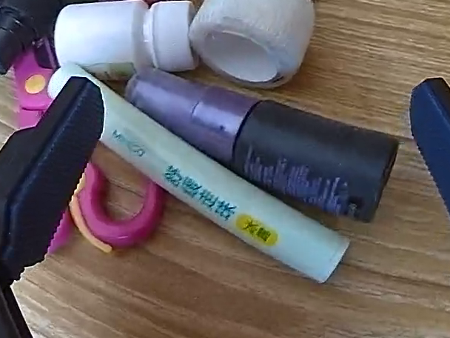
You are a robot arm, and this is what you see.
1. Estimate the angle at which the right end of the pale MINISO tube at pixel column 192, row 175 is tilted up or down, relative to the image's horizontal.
36° down
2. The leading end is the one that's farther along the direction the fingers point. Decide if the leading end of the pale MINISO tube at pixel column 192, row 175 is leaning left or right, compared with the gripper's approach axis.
left
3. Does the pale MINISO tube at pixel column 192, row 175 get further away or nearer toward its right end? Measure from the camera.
nearer
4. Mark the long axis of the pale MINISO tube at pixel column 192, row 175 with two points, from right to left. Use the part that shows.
column 335, row 267 and column 60, row 67
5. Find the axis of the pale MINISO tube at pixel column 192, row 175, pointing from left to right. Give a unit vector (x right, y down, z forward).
[0.79, 0.56, -0.24]
